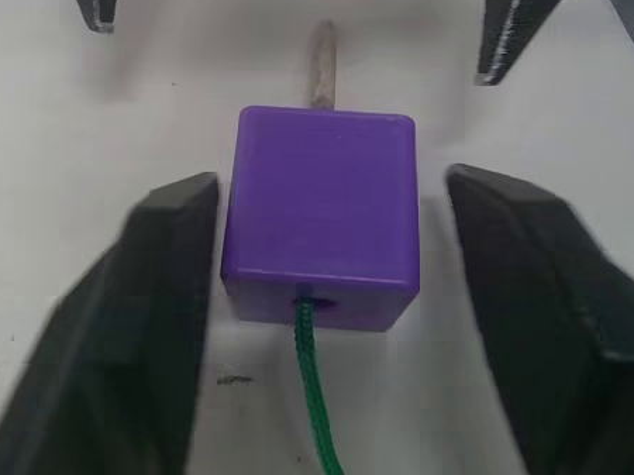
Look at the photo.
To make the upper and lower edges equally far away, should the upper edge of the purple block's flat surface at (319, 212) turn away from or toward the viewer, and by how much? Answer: turn it toward the viewer by 24 degrees
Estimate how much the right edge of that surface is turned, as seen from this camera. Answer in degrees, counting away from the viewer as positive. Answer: 2
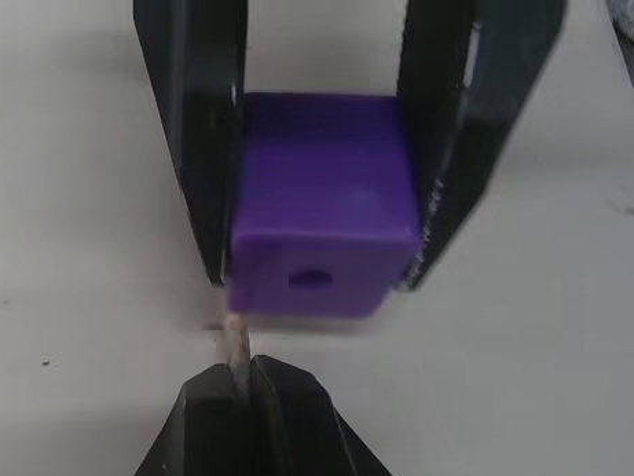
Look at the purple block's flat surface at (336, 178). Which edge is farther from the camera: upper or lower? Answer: upper
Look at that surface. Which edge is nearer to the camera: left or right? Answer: left
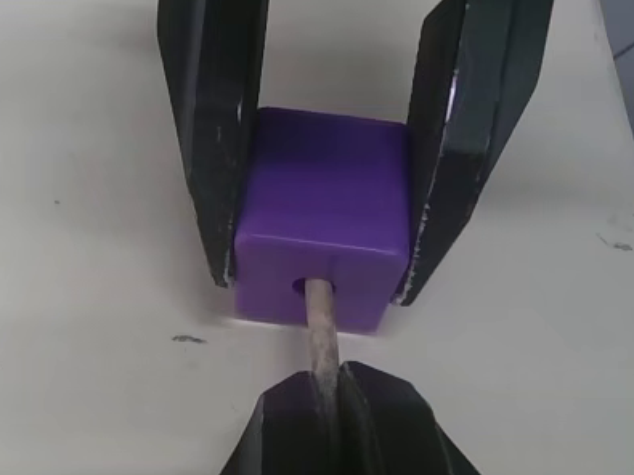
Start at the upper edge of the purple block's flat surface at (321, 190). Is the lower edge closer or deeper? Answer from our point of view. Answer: closer
